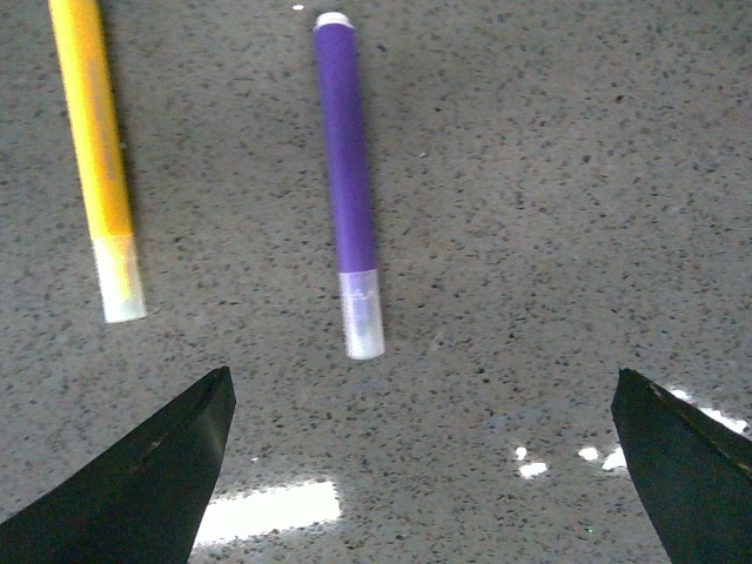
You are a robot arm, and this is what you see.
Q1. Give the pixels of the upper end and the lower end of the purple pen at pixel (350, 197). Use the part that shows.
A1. (332, 12) and (366, 358)

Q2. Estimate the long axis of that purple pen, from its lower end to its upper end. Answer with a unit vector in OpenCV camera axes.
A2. [-0.09, -0.99, -0.08]

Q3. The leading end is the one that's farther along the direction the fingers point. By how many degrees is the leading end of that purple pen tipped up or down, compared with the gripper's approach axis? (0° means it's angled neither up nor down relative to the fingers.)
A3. up by 66 degrees

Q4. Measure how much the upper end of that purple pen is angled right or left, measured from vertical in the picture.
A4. left by 6 degrees

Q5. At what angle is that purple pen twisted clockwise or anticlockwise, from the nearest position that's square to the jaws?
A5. anticlockwise by 8 degrees

